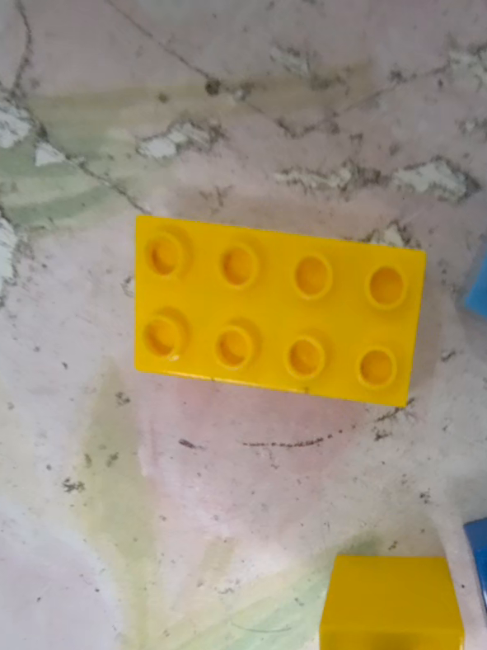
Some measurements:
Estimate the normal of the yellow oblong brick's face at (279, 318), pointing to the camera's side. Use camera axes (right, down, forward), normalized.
(-0.24, 0.03, -0.97)

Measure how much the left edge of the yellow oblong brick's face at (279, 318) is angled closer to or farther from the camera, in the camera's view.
farther from the camera by 10 degrees

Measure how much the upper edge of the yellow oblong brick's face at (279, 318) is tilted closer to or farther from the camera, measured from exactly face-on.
closer to the camera by 1 degree

